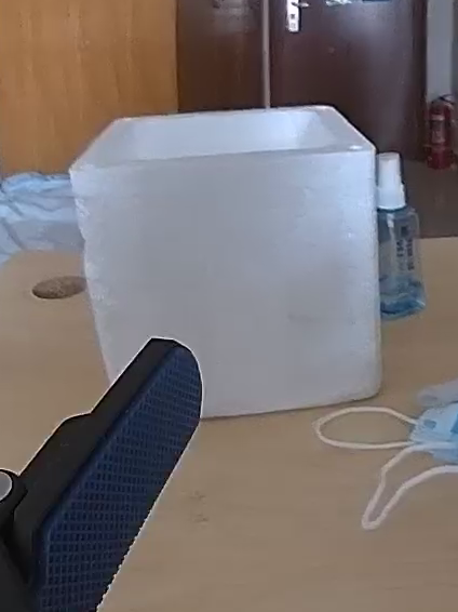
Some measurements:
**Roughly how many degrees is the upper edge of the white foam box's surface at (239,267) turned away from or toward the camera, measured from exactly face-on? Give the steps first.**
Normal (right, down, forward): [0.01, 0.42, -0.91]
Result: 22° toward

